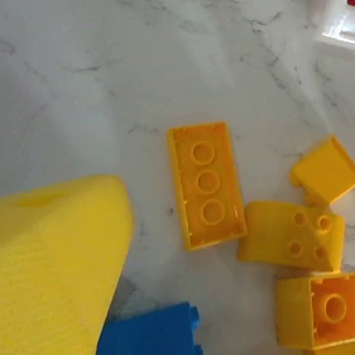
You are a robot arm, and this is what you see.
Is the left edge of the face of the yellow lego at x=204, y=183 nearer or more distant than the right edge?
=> nearer
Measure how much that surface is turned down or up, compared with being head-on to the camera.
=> up by 8 degrees
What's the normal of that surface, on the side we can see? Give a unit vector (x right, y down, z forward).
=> (0.16, -0.14, -0.98)
